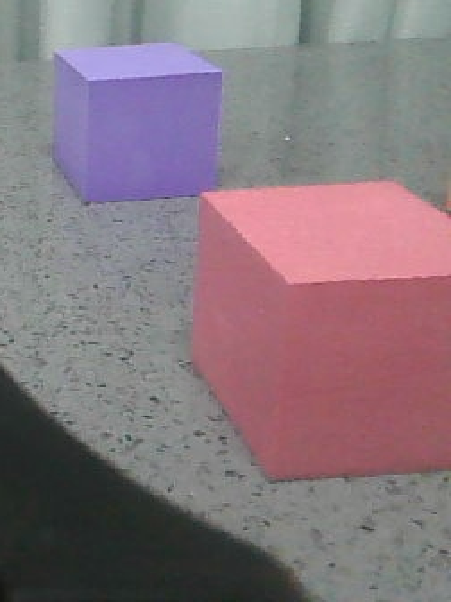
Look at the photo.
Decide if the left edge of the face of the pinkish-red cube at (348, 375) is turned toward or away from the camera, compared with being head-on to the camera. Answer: Toward the camera.
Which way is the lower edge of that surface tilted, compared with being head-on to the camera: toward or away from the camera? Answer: Away from the camera.
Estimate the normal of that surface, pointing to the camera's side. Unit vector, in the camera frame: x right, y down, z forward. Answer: (0.33, 0.48, -0.81)
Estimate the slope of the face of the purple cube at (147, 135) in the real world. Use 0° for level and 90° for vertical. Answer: 90°.
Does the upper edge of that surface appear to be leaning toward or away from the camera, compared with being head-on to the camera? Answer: Toward the camera.
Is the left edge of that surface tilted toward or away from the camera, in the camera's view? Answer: Toward the camera.
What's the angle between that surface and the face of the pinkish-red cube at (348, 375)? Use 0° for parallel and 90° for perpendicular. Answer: 3°.
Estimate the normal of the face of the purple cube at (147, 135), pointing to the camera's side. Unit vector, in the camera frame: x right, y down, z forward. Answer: (0.37, 0.48, -0.79)
